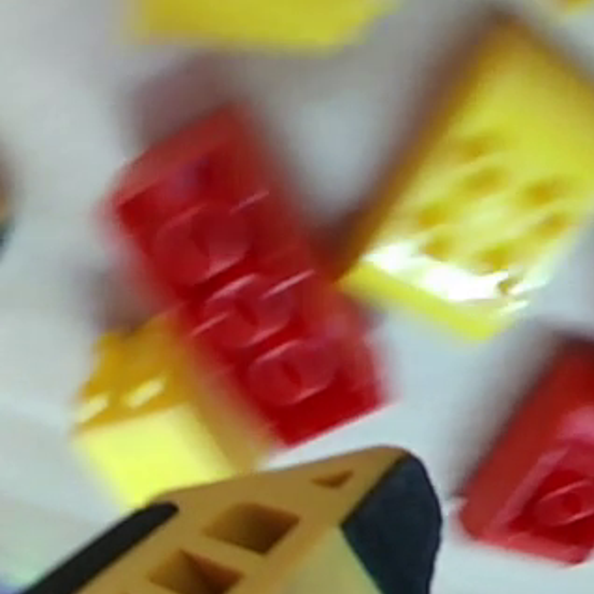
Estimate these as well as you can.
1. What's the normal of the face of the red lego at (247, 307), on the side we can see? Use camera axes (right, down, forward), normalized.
x=-0.03, y=0.53, z=-0.85
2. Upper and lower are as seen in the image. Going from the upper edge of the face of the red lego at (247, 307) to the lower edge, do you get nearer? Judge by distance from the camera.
no
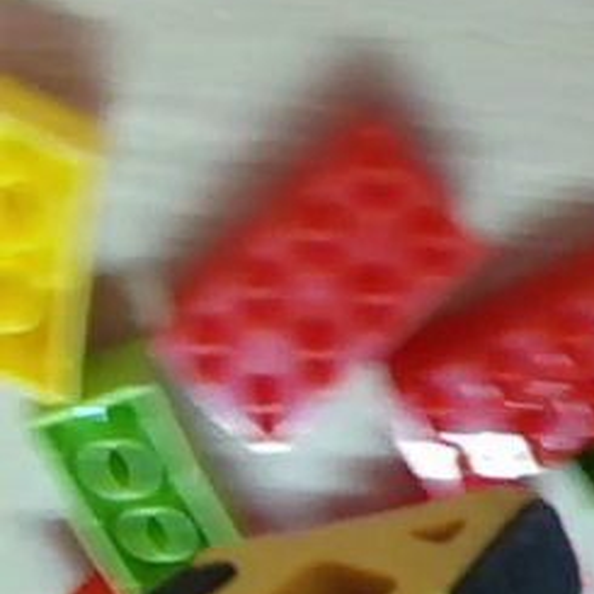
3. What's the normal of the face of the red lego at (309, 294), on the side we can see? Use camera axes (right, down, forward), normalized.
x=0.05, y=0.40, z=-0.91
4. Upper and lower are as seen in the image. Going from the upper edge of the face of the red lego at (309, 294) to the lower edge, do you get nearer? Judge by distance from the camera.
no
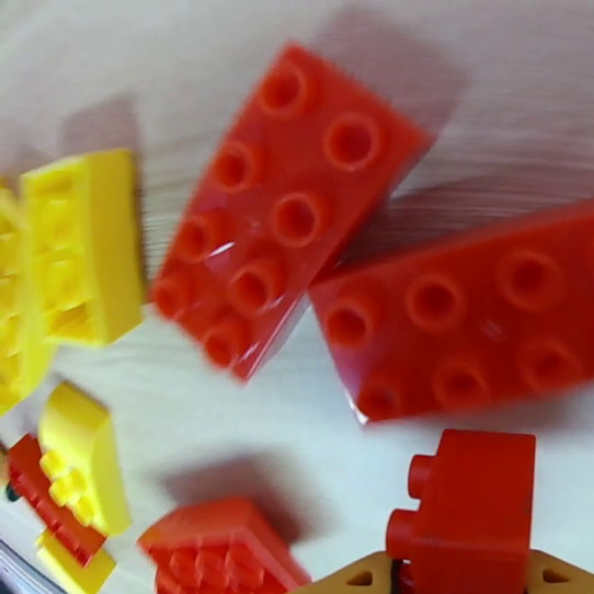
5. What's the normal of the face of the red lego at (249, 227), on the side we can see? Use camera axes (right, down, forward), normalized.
x=-0.39, y=0.28, z=-0.88
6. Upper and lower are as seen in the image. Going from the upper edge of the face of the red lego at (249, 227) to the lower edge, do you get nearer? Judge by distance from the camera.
no
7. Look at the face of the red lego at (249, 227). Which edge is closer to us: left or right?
the right edge
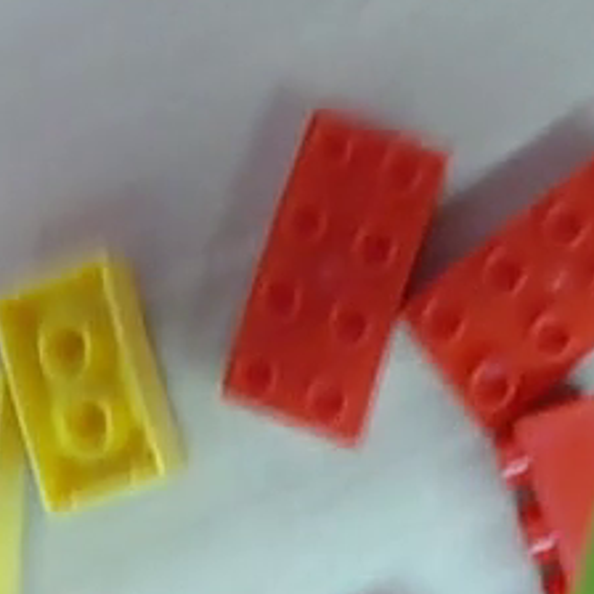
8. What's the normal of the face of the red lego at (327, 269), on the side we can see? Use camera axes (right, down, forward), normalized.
x=-0.19, y=-0.12, z=-0.97
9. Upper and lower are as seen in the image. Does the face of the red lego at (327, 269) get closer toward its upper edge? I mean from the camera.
no
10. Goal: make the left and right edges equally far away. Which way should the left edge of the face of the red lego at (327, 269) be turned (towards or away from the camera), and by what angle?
turn it 9 degrees towards the camera
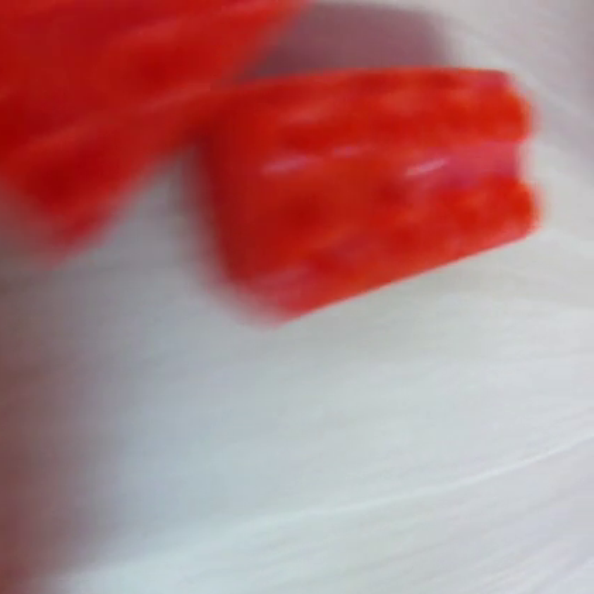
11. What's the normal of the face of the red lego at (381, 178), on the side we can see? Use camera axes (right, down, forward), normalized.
x=0.53, y=0.21, z=-0.82
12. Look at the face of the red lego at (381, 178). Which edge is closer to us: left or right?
the left edge
